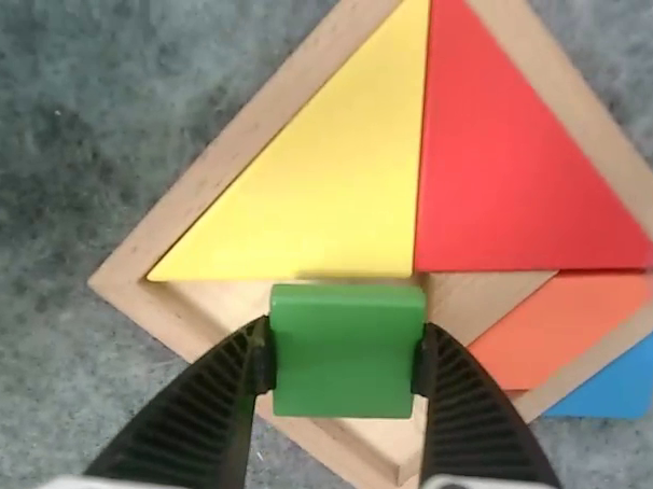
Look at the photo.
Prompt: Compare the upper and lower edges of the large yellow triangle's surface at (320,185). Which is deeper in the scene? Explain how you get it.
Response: Normal (right, down, forward): x=0.00, y=0.31, z=-0.95
Result: The lower edge.

